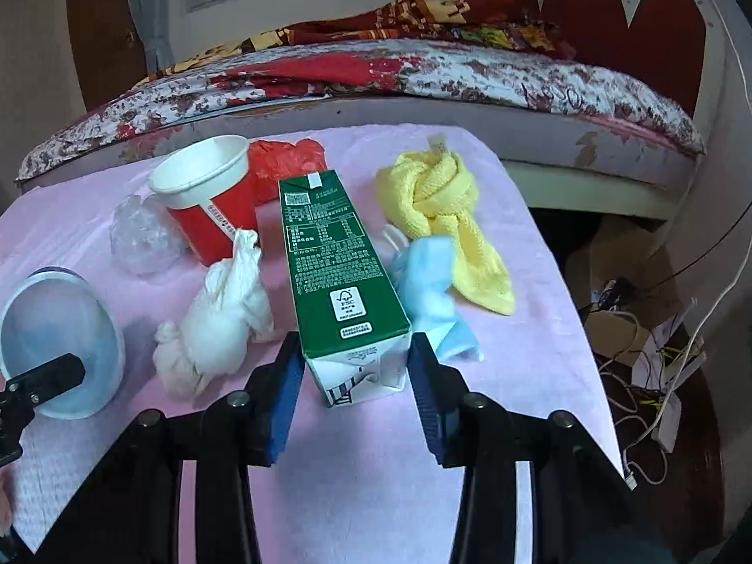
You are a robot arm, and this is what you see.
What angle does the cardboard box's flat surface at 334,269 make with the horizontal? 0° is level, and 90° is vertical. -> 2 deg
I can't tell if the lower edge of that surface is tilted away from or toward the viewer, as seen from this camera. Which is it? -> toward the viewer
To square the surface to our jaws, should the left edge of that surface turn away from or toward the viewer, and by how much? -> turn it toward the viewer by 5 deg
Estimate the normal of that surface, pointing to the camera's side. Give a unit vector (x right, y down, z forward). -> (-0.03, -0.68, -0.73)
